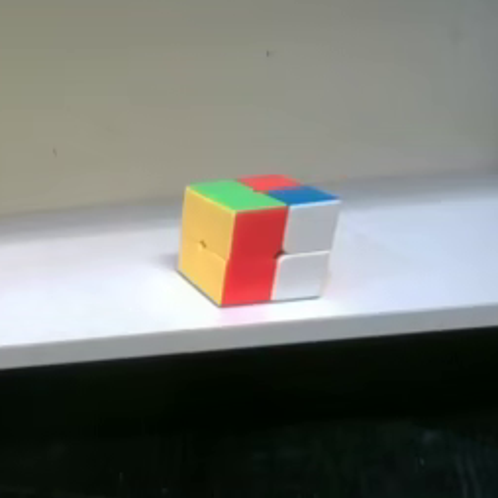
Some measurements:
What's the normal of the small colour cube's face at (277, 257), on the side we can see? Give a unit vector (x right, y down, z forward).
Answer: x=0.45, y=0.33, z=-0.83
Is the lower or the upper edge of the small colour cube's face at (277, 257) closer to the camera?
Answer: the upper edge
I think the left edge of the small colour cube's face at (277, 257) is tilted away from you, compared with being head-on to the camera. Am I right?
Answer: no
